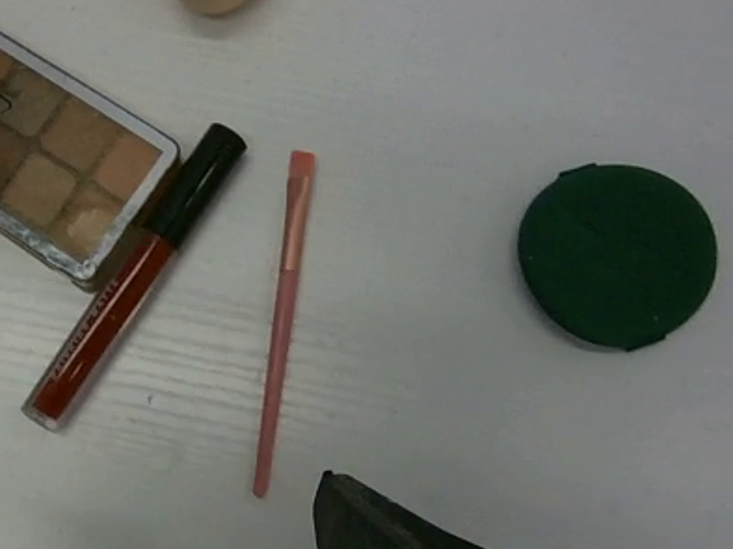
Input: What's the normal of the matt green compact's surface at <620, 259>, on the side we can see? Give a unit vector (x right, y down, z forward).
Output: x=0.16, y=-0.23, z=-0.96
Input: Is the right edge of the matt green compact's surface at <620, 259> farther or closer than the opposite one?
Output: farther
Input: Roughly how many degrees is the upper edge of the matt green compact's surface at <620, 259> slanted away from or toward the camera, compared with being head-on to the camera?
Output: 15° away
